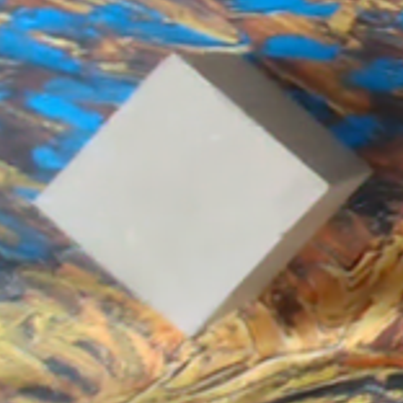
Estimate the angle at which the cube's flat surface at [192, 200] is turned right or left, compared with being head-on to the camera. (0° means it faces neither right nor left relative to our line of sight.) 20 degrees left
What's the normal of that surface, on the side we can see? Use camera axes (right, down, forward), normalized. [-0.34, 0.11, -0.94]
